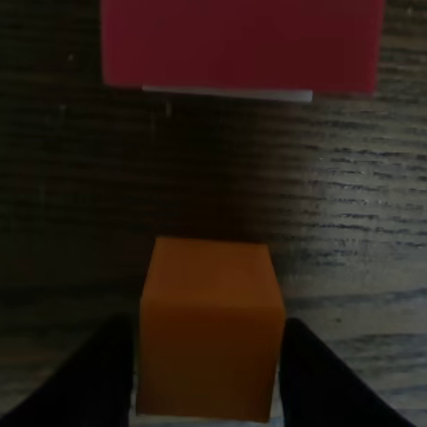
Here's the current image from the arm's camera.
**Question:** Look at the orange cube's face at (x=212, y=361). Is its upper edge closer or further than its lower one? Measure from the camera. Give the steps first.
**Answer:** Normal (right, down, forward): x=0.03, y=0.29, z=-0.96
Result: Closer.

